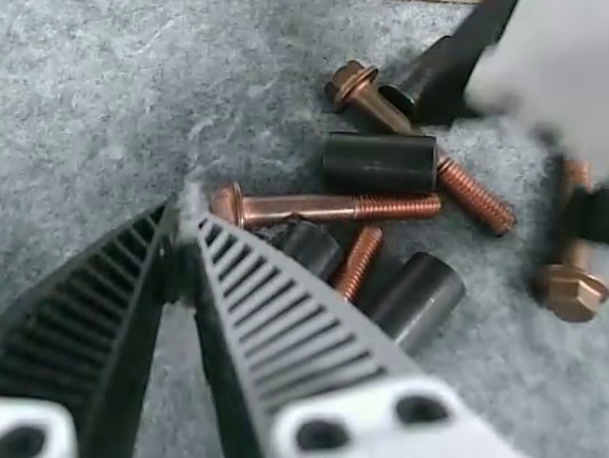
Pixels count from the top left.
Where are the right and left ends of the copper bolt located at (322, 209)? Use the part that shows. (441, 205) and (210, 212)
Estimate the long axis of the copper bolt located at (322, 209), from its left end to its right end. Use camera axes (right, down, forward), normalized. (0.97, -0.04, 0.22)
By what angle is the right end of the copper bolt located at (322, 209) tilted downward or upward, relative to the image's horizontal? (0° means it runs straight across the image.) 2 degrees up
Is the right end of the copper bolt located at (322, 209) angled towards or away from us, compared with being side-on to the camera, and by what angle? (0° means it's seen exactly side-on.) 15 degrees away
